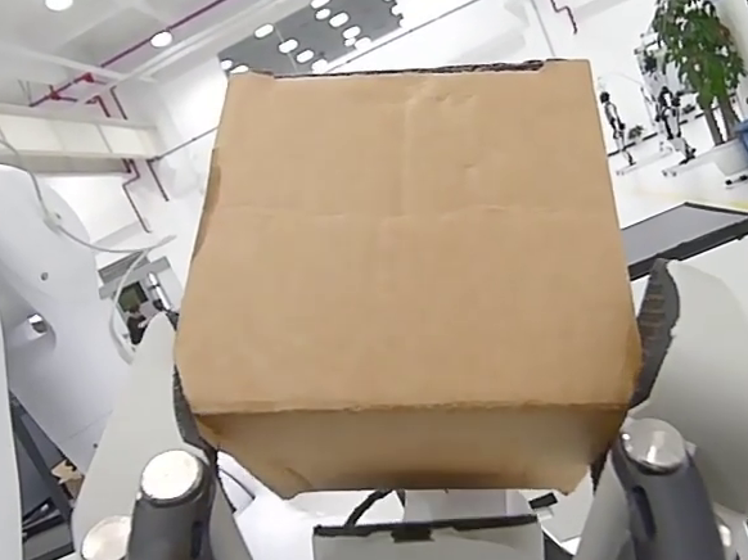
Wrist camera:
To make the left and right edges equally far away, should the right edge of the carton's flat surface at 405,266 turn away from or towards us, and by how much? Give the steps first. Normal (right, down, forward): [-0.13, -0.46, -0.88]
Result: turn it 6° away from us
